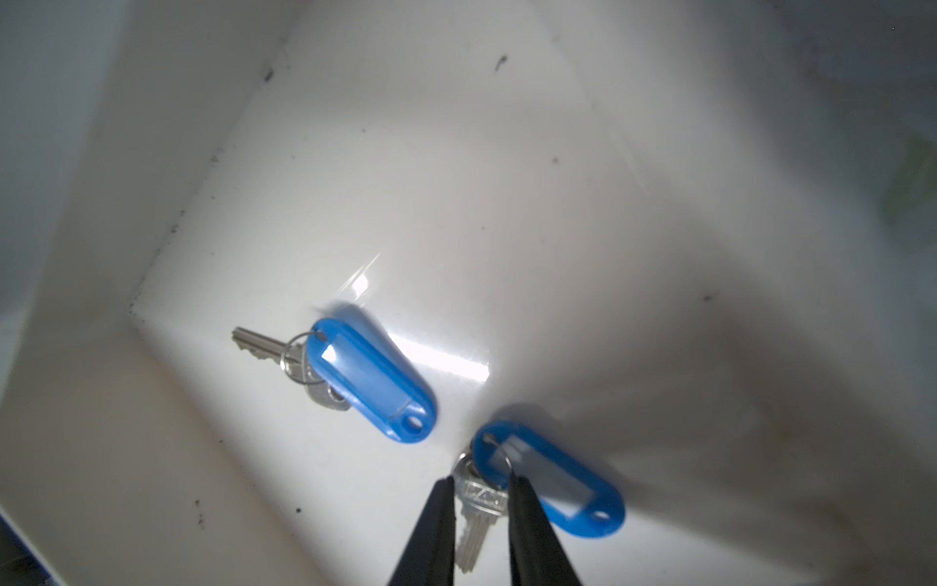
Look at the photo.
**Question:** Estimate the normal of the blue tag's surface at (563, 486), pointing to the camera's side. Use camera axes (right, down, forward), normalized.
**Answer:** x=-0.24, y=0.19, z=-0.95

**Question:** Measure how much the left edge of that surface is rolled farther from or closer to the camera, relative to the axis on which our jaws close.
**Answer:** Farther from the camera by 13 degrees.

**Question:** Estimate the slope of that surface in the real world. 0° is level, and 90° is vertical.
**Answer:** 6 degrees.

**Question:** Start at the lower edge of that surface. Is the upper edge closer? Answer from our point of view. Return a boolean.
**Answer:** True

